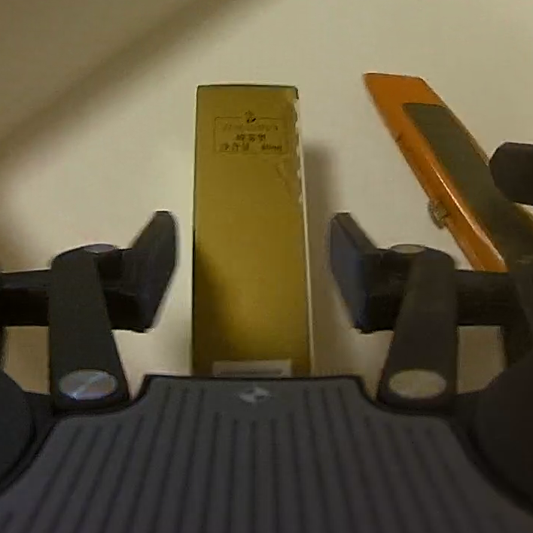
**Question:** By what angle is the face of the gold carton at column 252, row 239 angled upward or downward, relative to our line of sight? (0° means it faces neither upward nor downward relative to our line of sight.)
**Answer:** Upward by 15 degrees

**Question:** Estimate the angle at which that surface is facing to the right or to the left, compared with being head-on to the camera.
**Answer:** To the right by 1 degree

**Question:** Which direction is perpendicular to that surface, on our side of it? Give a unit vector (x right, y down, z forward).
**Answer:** [0.05, -0.22, -0.97]

